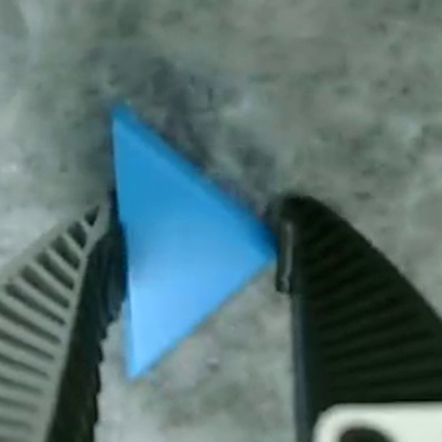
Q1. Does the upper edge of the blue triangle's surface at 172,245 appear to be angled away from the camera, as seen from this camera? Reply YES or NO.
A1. NO

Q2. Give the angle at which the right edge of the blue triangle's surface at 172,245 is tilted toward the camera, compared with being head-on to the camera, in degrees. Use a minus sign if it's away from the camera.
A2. -1

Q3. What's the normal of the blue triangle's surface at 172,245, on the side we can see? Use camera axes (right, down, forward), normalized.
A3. [0.08, 0.47, -0.88]

